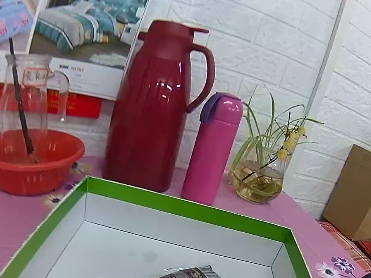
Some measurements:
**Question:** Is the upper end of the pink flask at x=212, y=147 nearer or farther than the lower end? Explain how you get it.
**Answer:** Ends: upper x=227, y=93; lower x=197, y=202
Axis, lower to upper (right, down, forward): [0.22, -0.94, -0.25]
Result: nearer

